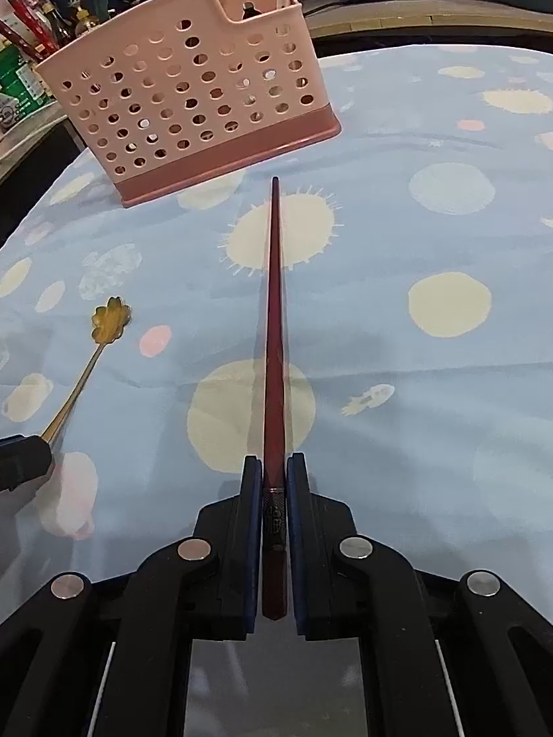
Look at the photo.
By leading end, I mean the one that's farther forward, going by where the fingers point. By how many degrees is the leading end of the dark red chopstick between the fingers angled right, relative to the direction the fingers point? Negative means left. 0
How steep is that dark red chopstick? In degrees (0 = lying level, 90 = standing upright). 6°
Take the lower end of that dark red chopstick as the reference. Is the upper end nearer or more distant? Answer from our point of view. more distant
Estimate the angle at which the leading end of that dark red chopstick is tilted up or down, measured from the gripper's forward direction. up by 35°
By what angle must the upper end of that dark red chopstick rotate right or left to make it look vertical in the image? 0°
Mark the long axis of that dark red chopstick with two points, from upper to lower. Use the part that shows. (275, 177) and (274, 619)
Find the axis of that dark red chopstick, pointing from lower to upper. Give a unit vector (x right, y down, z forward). [0.00, -0.77, 0.64]
